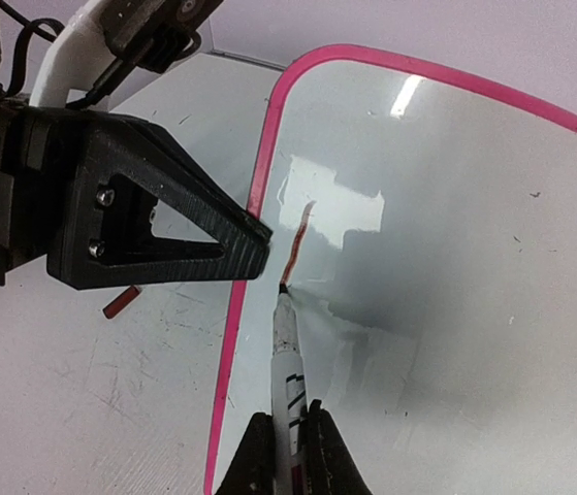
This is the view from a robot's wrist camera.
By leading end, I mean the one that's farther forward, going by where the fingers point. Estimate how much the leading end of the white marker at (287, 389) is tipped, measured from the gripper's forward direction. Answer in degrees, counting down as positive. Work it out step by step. Ends: upper (284, 285); lower (291, 494)
Axis, lower to upper (right, down, forward): [-0.03, -0.47, 0.88]
Fingers: [0.00, -0.44, 0.90]
Result: -2
